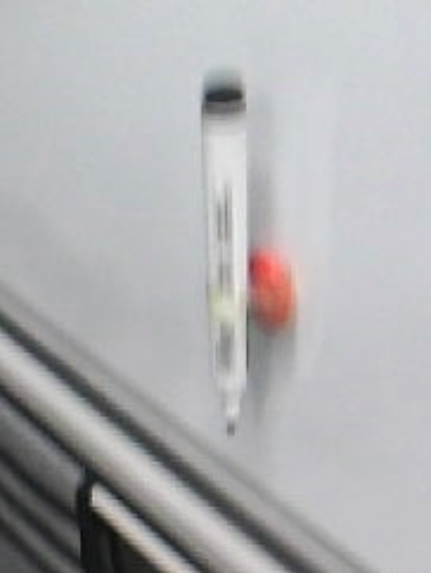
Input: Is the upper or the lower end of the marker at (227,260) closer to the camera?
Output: upper
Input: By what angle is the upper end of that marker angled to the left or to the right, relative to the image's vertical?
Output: 1 degree left
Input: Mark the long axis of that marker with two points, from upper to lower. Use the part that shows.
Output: (223,74) and (231,432)
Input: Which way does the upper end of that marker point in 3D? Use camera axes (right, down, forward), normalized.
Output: (-0.03, -0.78, -0.63)
